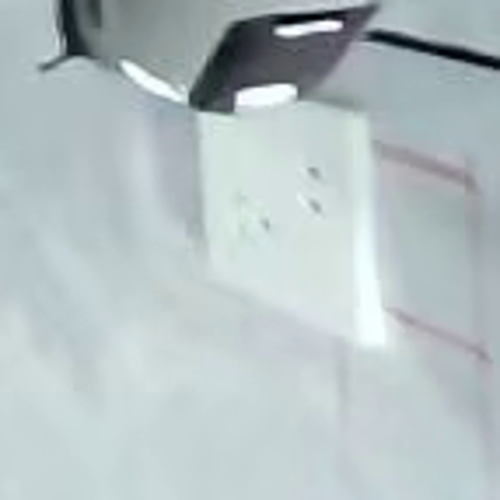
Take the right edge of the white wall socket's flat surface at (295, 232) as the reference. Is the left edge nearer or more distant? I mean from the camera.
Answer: more distant
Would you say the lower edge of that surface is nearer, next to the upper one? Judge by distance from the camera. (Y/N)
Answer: N
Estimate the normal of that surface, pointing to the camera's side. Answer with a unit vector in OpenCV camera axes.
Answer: x=-0.69, y=0.33, z=-0.64
